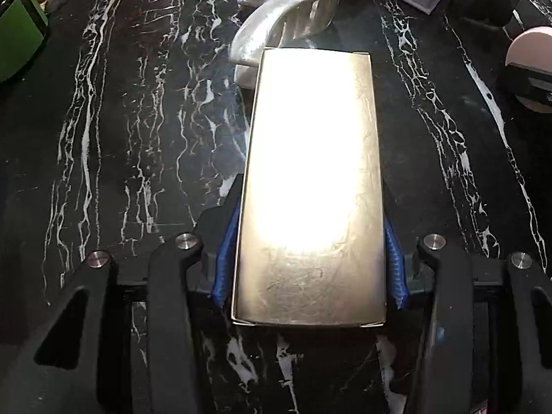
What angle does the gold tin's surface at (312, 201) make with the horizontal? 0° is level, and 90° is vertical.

1°.

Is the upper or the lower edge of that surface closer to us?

Lower.

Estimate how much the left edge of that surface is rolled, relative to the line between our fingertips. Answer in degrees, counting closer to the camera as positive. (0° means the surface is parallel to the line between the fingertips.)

2

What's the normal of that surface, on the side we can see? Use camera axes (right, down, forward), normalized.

(-0.05, -0.24, -0.97)

